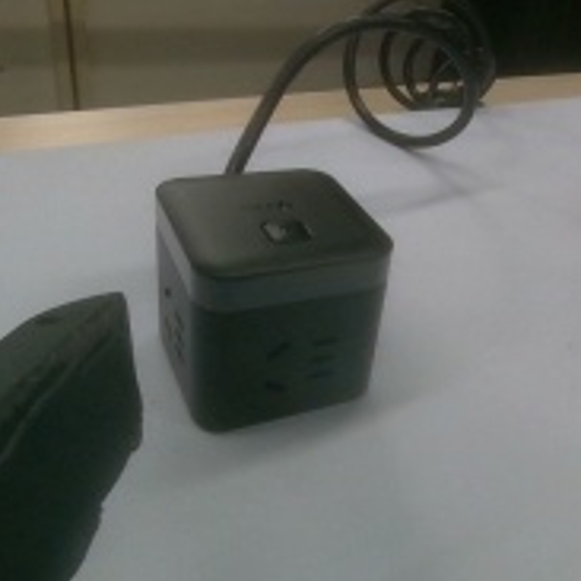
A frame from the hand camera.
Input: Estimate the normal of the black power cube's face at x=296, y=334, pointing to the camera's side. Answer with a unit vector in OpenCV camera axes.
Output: x=0.34, y=0.55, z=-0.76
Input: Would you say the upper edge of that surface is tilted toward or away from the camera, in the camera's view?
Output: Toward the camera.
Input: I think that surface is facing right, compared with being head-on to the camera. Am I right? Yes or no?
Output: Yes.
